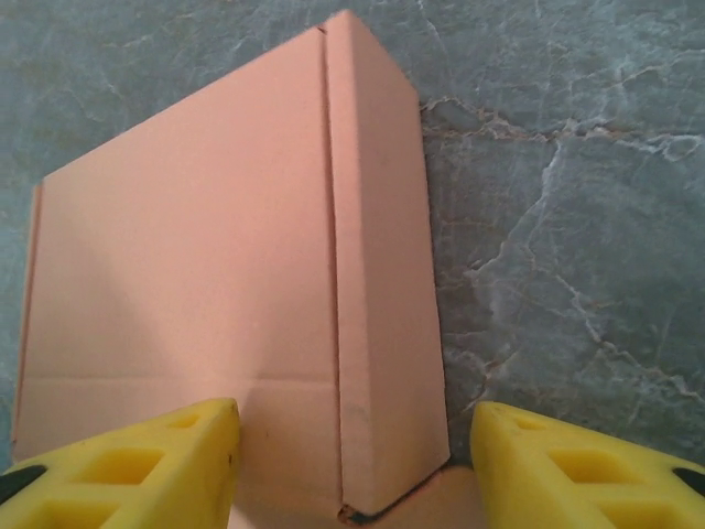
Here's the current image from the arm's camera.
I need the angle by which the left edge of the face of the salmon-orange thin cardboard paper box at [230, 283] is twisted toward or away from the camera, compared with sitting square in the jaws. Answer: 32° away
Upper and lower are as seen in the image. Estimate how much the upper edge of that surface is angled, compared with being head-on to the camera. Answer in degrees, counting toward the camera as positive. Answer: -5
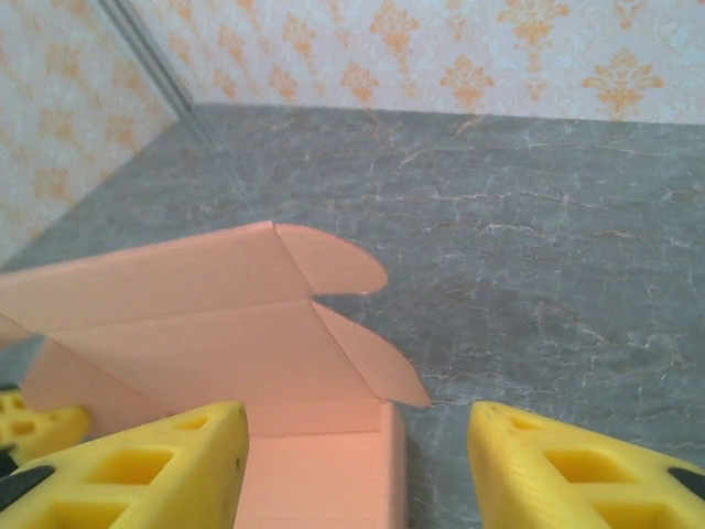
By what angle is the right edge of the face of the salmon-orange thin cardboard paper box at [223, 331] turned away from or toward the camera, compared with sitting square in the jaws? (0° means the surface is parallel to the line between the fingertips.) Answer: 4° toward
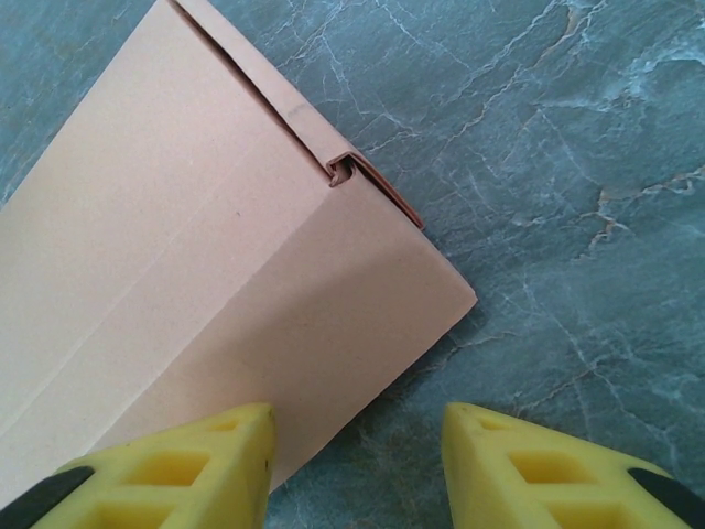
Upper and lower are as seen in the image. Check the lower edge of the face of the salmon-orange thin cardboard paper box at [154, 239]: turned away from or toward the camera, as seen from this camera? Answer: Toward
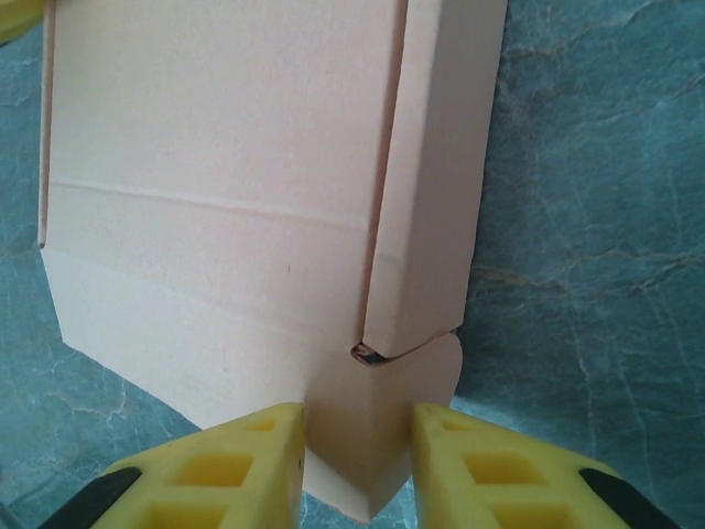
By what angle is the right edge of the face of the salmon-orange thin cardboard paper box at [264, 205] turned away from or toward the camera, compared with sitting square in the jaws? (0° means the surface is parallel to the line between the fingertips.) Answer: 33° toward
